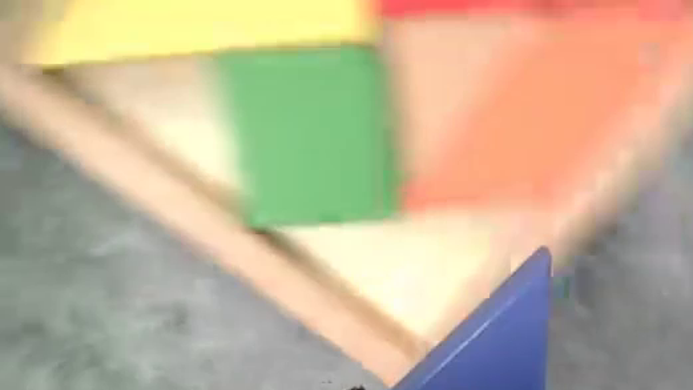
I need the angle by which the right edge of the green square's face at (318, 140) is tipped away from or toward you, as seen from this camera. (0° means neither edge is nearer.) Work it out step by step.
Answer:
Normal (right, down, forward): (-0.11, 0.11, -0.99)
Result: 9 deg toward
